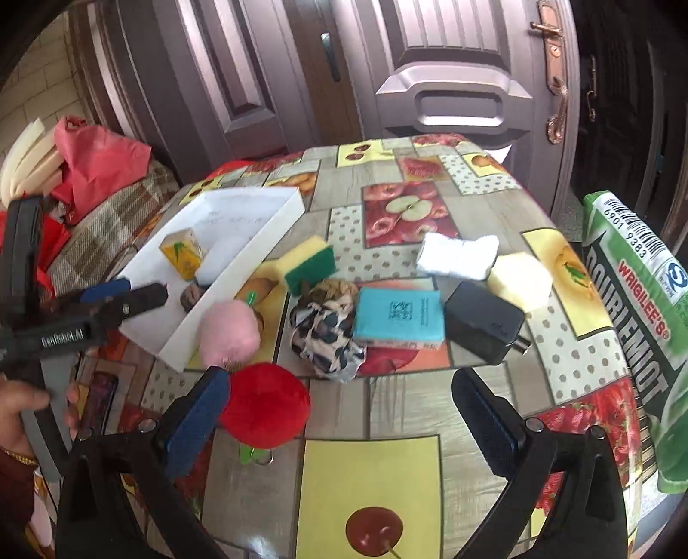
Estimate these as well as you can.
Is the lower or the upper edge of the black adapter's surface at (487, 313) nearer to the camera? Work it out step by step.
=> Normal (right, down, forward): [-0.17, -0.68, -0.71]
Result: lower
